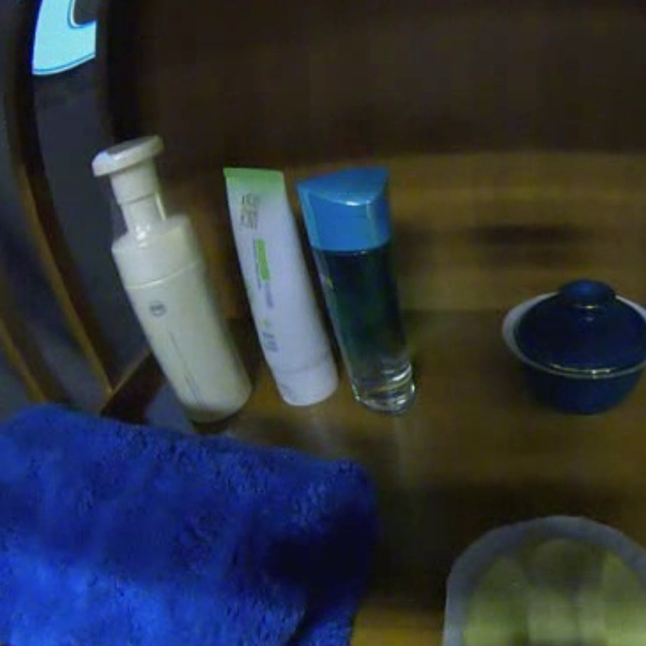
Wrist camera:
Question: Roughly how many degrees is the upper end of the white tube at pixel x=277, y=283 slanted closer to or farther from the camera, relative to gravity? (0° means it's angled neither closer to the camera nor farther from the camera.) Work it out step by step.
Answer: Ends: upper x=248, y=162; lower x=318, y=404
Axis, lower to upper (right, down, forward): [-0.24, -0.85, -0.46]
Up: [-0.25, -0.84, -0.49]
Result: farther by 2 degrees

